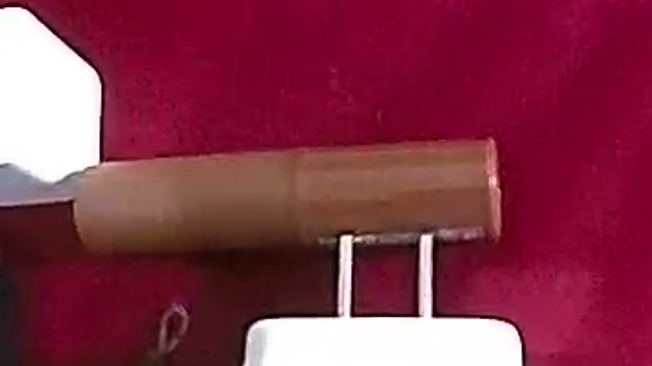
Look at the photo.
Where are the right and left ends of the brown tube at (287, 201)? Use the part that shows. (500, 185) and (74, 215)
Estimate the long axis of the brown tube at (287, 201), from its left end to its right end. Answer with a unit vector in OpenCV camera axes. (0.98, -0.07, -0.19)
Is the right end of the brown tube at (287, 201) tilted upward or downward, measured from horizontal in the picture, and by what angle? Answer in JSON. {"direction": "up", "degrees": 4}
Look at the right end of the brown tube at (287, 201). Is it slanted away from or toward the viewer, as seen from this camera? Toward.
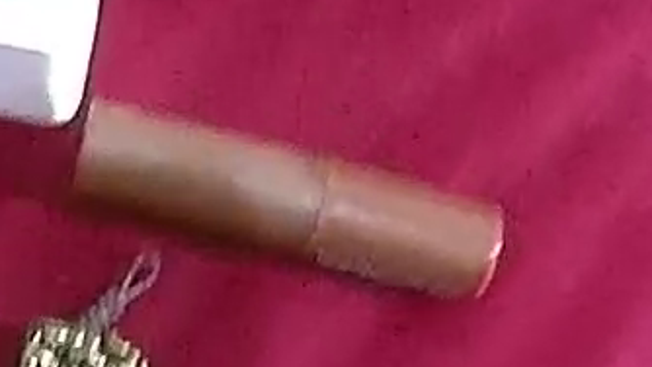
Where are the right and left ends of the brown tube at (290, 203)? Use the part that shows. (496, 265) and (81, 145)
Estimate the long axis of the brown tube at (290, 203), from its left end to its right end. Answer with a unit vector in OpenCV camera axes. (0.95, 0.27, 0.17)
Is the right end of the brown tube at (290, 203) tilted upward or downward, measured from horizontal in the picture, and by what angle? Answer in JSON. {"direction": "down", "degrees": 16}
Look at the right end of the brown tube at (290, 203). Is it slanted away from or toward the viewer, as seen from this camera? Away.
